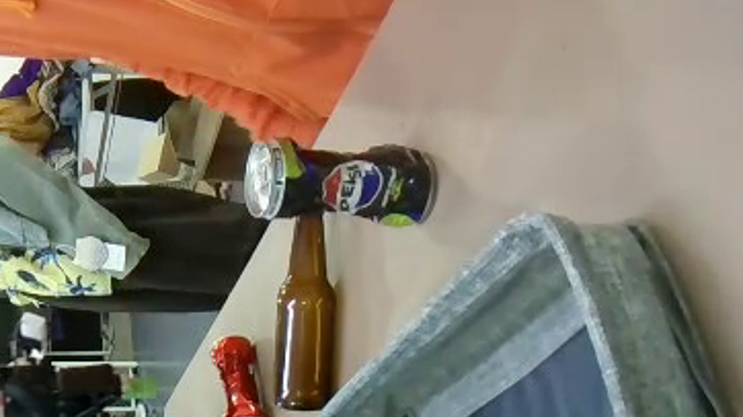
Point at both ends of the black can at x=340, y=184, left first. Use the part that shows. x=245, y=181 and x=436, y=190
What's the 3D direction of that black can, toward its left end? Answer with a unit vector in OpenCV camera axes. (-0.87, -0.03, -0.49)
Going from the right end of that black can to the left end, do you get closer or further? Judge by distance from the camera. Closer.
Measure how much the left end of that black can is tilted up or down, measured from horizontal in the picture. Up by 3°.
